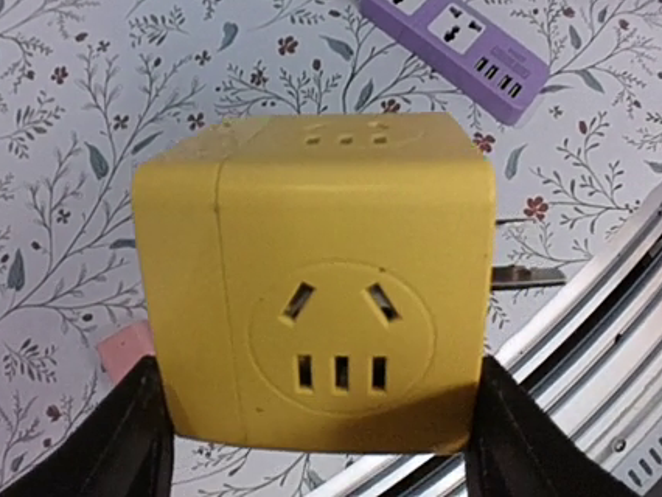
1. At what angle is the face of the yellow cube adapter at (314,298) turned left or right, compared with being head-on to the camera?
7 degrees left
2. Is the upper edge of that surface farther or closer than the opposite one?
Closer
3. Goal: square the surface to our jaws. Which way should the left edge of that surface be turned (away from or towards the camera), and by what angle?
Turn it 5 degrees towards the camera
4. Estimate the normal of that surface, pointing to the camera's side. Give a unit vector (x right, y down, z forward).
(-0.07, 0.37, -0.92)
